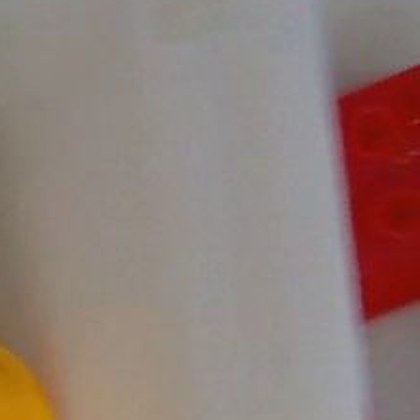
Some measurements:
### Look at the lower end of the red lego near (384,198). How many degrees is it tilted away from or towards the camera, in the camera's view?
7° away

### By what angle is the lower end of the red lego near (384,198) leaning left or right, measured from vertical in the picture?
4° right

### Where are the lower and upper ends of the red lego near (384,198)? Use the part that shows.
(393,319) and (376,75)

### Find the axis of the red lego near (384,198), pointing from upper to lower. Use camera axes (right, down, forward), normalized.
[0.12, 0.99, 0.11]

